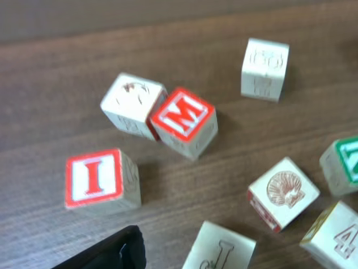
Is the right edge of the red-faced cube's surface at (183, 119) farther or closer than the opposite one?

closer

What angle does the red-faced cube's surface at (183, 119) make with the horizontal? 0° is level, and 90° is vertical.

0°

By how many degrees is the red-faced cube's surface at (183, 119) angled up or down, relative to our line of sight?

29° up

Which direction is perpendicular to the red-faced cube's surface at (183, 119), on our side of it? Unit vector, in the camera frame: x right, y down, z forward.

x=-0.19, y=-0.43, z=-0.88

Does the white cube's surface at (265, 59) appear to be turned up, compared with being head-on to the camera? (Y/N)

Y

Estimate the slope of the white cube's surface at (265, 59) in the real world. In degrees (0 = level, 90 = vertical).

1°

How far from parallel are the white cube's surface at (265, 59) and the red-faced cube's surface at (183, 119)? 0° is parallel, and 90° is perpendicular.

1°

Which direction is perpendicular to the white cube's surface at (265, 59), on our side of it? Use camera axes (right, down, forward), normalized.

x=-0.20, y=-0.44, z=-0.87

